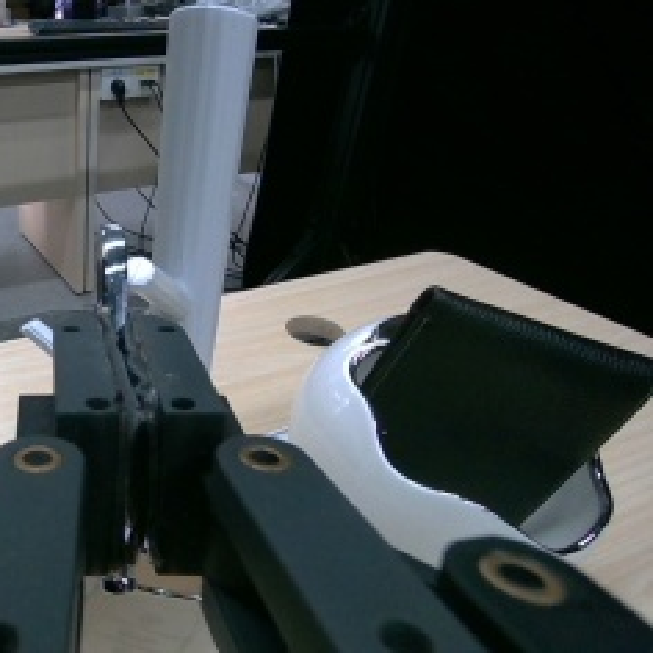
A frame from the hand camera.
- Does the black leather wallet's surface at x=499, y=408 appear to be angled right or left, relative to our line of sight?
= right
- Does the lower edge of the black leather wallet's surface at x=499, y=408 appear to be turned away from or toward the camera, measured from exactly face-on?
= away from the camera
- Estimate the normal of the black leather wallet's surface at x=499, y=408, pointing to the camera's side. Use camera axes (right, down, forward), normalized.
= [0.11, 0.40, -0.91]
